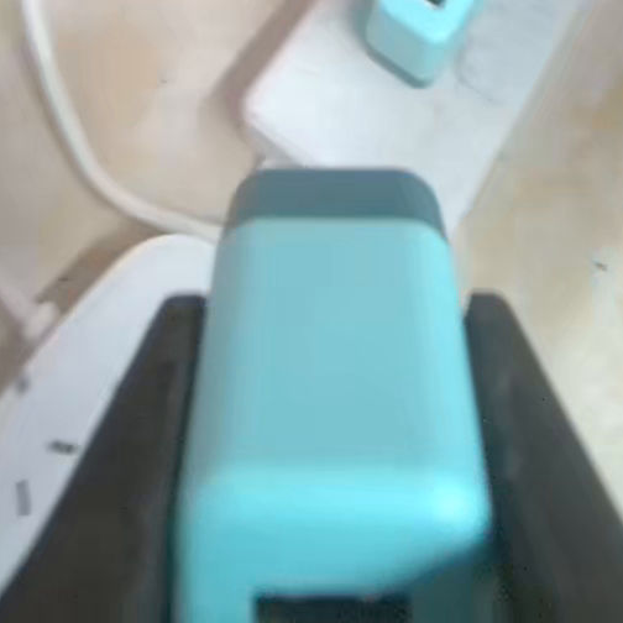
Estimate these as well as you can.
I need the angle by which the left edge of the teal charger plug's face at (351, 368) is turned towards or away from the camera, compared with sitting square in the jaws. 1 degree towards the camera
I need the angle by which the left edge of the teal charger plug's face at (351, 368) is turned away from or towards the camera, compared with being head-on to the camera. 2 degrees towards the camera
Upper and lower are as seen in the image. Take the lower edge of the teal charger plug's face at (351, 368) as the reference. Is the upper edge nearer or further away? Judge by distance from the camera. further away
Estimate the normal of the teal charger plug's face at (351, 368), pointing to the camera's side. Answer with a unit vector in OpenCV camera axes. [0.01, -0.72, -0.69]
